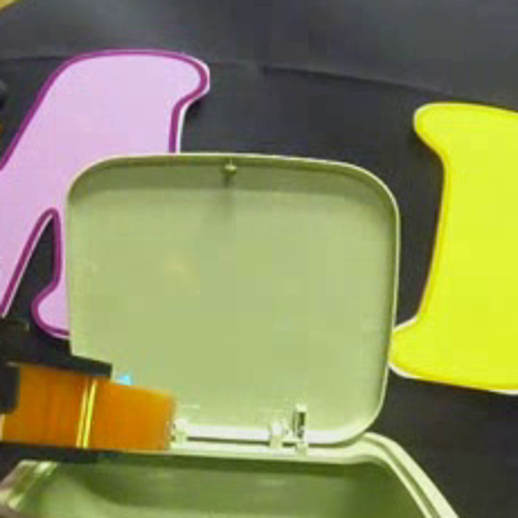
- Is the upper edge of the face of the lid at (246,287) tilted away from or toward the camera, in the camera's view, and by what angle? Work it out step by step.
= Normal (right, down, forward): [0.02, 0.04, -1.00]
Result: Toward by 5 degrees.
